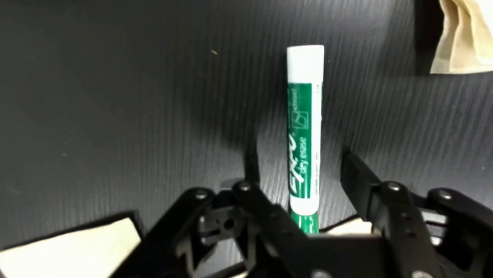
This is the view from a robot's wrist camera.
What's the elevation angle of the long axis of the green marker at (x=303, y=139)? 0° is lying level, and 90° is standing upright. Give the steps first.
Ends: upper (x=303, y=45); lower (x=304, y=233)
Axis, lower to upper (right, down, forward): x=-0.06, y=-0.95, z=-0.30
Up: x=-0.04, y=0.26, z=-0.96
Result: 3°
